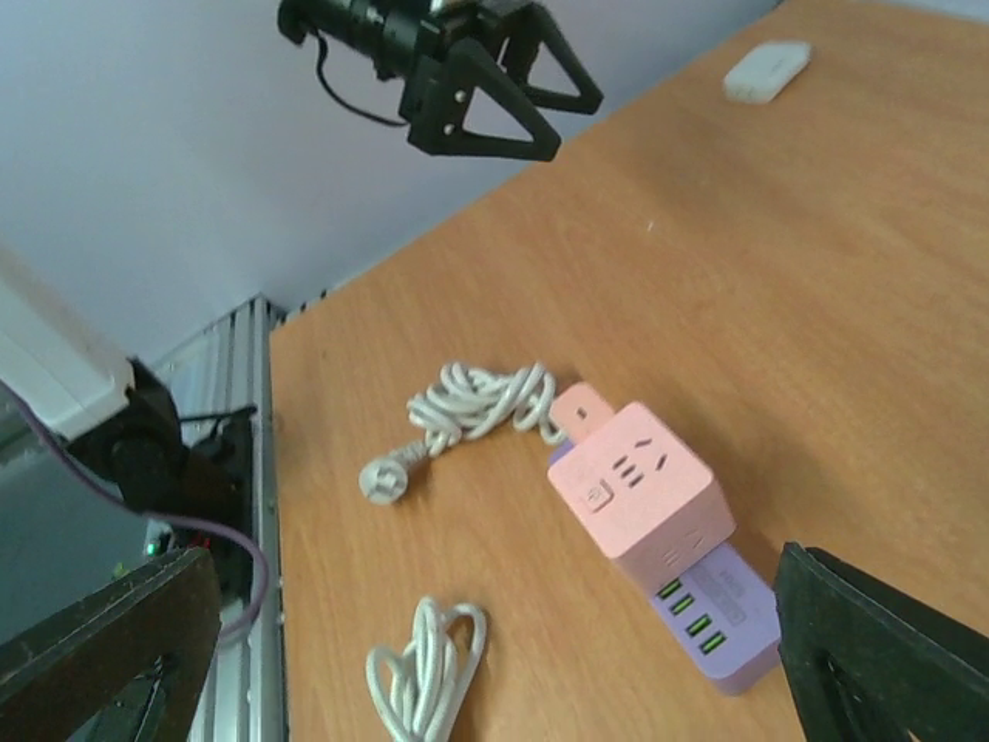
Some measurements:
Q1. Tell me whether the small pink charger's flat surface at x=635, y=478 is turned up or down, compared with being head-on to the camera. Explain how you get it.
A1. Normal (right, down, forward): [-0.43, -0.56, -0.70]
Result: up

